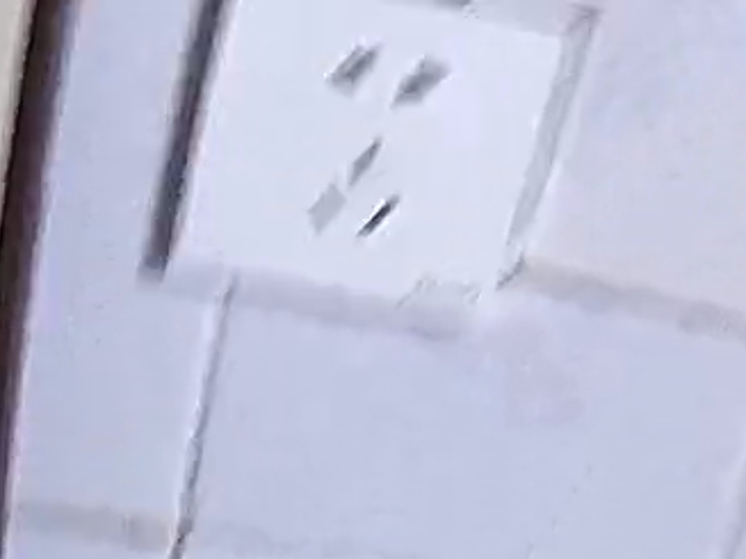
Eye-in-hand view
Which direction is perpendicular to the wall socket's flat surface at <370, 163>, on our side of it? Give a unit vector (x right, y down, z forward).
(-0.01, 0.09, -1.00)

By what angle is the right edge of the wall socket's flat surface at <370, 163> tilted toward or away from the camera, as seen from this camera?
1° toward.

